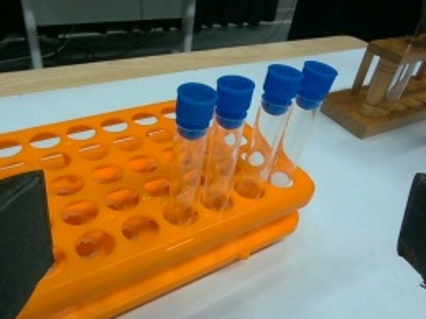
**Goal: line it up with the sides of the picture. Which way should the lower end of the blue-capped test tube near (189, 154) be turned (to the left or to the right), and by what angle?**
Turn it right by 8°

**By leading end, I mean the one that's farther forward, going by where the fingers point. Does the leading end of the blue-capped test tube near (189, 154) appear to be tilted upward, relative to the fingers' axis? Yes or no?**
No

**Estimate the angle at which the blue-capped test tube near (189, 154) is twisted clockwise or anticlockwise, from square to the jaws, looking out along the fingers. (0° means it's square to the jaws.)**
Clockwise by 7°

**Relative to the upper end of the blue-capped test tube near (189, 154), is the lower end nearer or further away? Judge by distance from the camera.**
Further away

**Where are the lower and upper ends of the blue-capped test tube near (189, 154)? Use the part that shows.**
(179, 224) and (198, 83)

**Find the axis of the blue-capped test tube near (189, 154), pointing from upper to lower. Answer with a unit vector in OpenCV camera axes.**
x=-0.15, y=0.74, z=0.65

